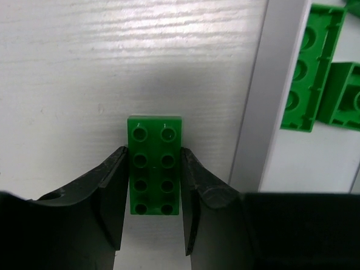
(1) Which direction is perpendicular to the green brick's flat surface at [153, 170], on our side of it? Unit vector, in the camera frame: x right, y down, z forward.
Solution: (0.02, 0.23, -0.97)
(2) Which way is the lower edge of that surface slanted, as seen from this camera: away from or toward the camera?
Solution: Away from the camera.
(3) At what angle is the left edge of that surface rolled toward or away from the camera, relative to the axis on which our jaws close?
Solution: Away from the camera by 2 deg.
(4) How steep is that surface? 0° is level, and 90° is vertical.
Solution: 3 deg.
